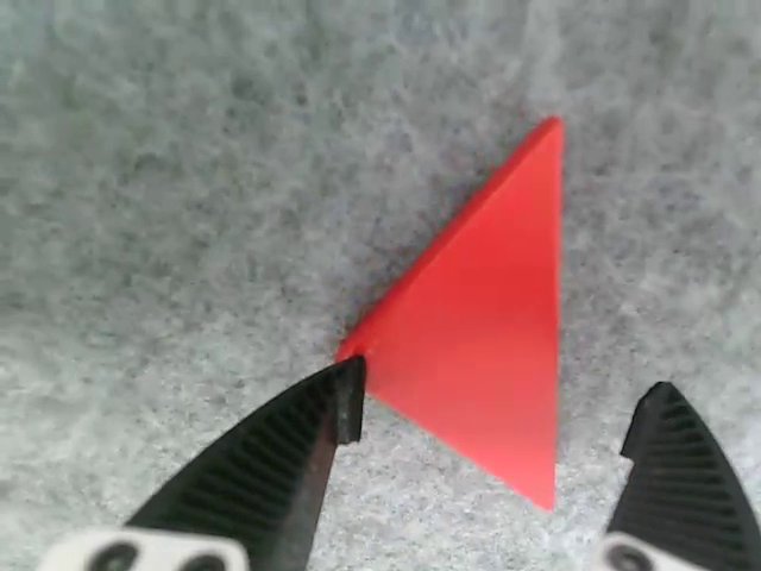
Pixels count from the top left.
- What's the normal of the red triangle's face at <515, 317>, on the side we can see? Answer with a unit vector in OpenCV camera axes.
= [0.13, 0.49, -0.86]
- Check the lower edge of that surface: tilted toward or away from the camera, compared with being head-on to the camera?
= Away
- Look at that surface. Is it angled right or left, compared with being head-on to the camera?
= Right
